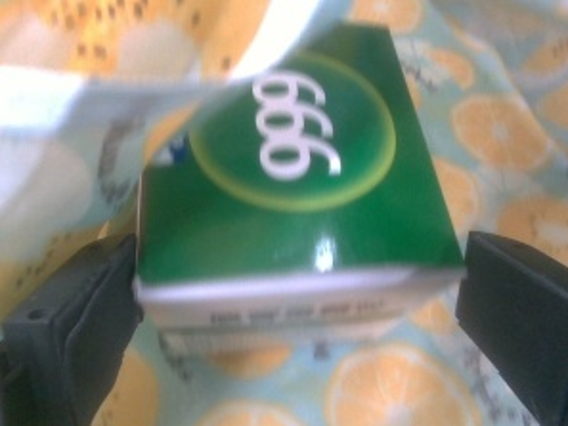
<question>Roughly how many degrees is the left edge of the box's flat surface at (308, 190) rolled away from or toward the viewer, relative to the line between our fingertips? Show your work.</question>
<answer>Normal (right, down, forward): [0.07, -0.42, -0.91]
Line between the fingertips: [1.00, 0.01, 0.06]
Result: toward by 1 deg</answer>
